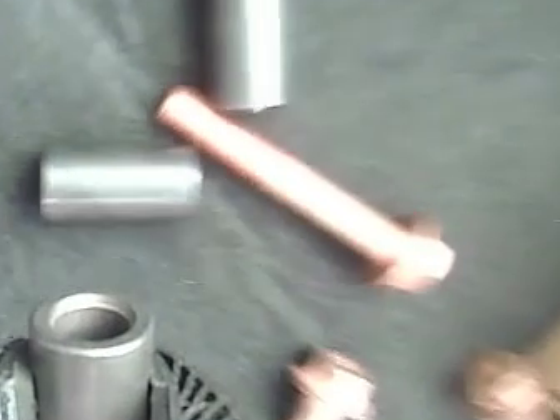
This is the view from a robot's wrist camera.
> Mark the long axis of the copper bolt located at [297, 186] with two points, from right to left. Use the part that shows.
[442, 279] and [163, 100]
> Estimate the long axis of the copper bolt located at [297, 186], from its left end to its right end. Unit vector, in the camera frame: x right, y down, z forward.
[0.79, 0.52, 0.32]
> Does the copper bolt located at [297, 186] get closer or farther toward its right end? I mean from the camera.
Farther.
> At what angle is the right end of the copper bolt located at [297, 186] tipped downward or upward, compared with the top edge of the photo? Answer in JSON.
{"direction": "down", "degrees": 33}
